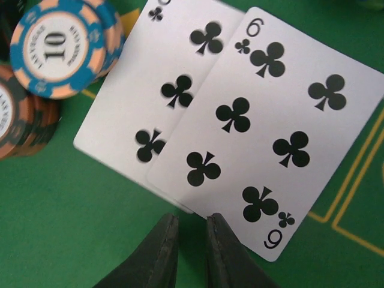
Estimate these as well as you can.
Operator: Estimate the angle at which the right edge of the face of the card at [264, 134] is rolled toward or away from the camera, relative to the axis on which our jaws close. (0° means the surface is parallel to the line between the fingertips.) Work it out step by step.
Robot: Normal (right, down, forward): (-0.13, -0.05, -0.99)
Line between the fingertips: (1.00, 0.01, -0.02)
Result: 7 degrees toward the camera
